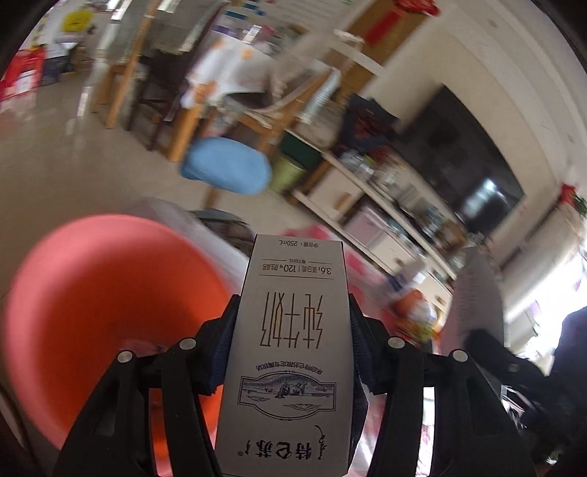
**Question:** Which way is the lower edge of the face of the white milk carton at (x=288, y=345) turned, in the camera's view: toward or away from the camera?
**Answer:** Toward

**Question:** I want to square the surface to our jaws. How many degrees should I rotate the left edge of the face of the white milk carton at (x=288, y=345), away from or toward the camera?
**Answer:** Turn it away from the camera by 3 degrees

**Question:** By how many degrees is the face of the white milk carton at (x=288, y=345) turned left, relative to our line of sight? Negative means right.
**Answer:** -2

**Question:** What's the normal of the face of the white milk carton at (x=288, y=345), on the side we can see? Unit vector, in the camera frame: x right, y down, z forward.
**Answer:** [0.06, -0.68, -0.74]

